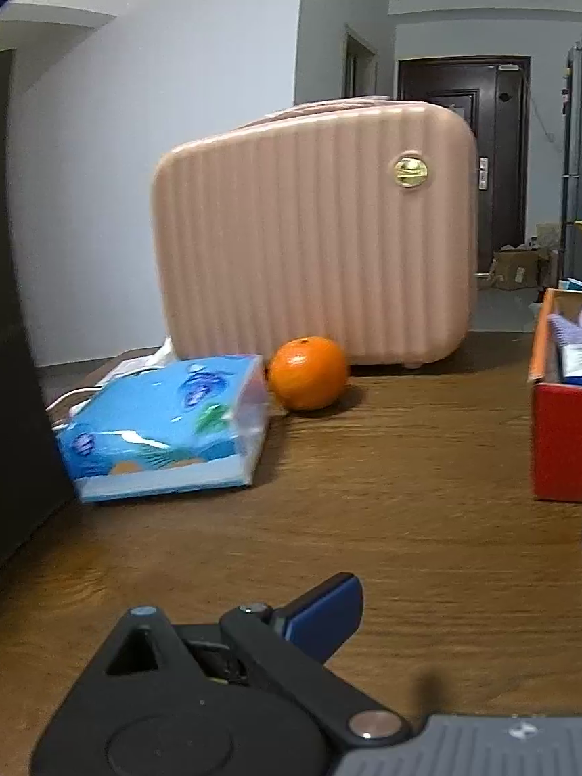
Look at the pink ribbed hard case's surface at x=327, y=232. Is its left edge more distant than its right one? yep
